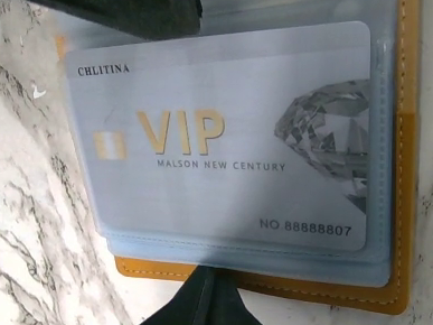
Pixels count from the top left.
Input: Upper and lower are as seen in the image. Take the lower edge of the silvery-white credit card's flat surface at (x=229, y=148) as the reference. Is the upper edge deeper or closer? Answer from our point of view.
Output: closer
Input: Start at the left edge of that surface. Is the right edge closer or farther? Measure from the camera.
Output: closer
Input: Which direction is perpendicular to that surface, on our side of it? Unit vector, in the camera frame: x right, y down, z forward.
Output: x=-0.36, y=0.32, z=-0.87
